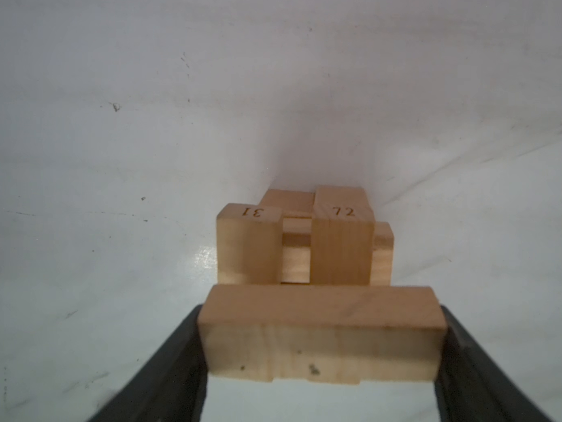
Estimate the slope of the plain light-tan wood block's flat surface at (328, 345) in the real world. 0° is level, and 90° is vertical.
5°
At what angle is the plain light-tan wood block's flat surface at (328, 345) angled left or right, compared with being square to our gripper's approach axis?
2° left
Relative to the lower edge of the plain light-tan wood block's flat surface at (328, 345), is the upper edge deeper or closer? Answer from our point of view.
Closer
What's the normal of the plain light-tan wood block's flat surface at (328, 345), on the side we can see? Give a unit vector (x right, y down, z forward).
x=-0.15, y=0.47, z=-0.87
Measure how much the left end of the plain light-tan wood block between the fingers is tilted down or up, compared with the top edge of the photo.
1° down
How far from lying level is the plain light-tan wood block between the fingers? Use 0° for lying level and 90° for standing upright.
1°
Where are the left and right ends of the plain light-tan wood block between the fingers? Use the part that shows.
(194, 337) and (448, 333)
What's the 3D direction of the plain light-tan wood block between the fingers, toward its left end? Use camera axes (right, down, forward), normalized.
x=-0.99, y=0.01, z=0.17
